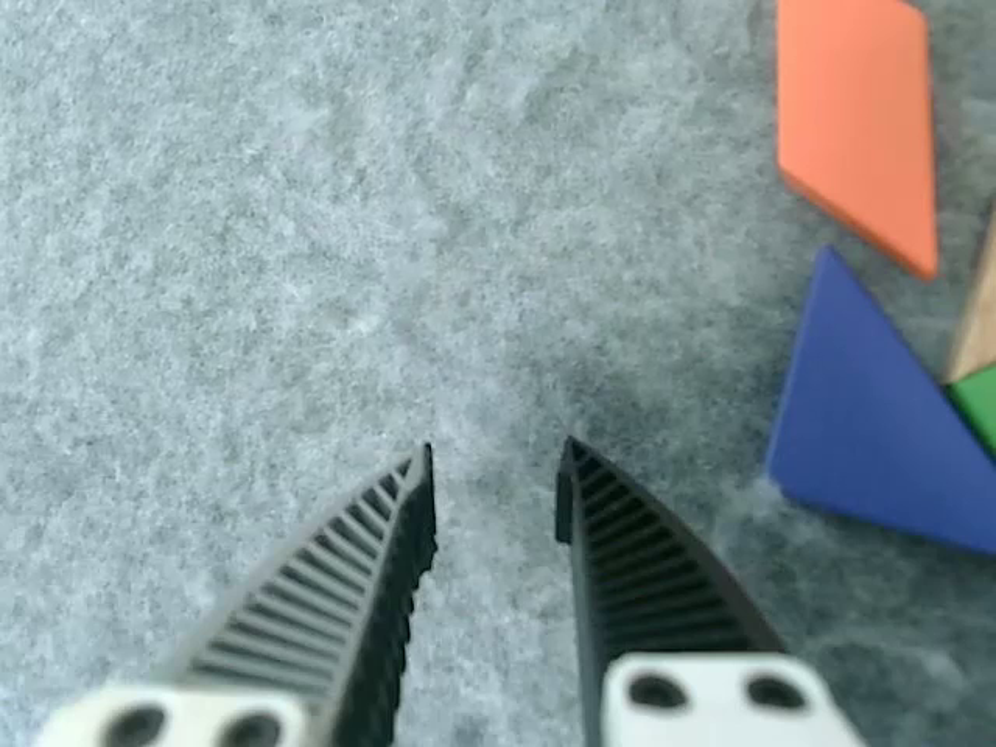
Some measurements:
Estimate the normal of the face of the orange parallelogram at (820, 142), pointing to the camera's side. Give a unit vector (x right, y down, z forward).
[-0.40, -0.10, -0.91]

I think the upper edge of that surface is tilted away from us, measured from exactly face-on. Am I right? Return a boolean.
True

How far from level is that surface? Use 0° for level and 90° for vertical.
3 degrees

